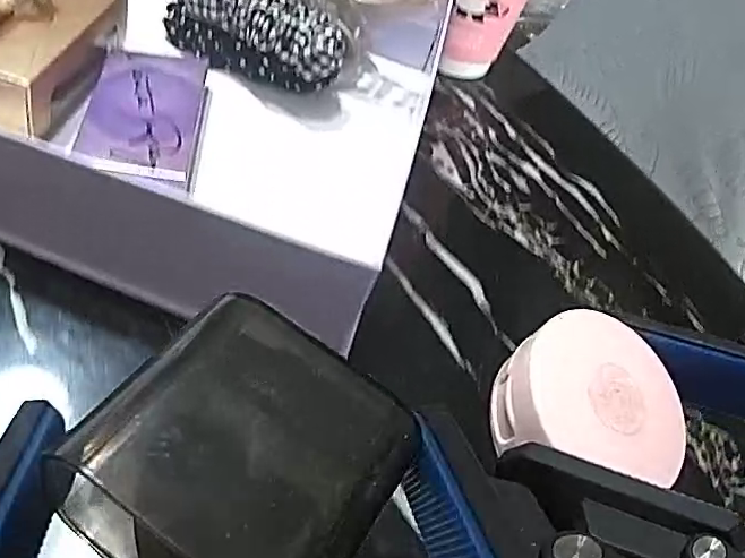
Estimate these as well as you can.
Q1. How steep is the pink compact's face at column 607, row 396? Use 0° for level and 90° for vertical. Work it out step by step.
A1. Normal (right, down, forward): [0.37, -0.55, -0.75]
Up: [0.28, -0.61, -0.74]
Result: 6°.

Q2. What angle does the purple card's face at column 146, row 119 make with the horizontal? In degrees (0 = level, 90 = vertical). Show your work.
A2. Normal (right, down, forward): [0.29, -0.61, -0.73]
Up: [0.28, -0.61, -0.74]
Result: 1°.

